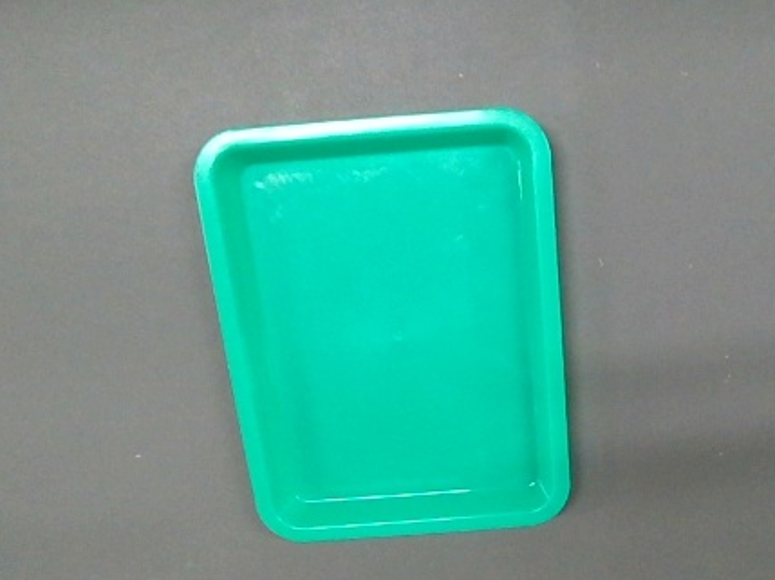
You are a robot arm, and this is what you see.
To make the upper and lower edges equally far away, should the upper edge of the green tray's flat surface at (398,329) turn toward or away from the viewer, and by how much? Turn it 11 degrees away from the viewer
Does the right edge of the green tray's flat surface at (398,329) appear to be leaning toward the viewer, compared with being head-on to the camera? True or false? True
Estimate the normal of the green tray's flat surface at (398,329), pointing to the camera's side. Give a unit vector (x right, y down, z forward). (-0.17, 0.13, -0.98)
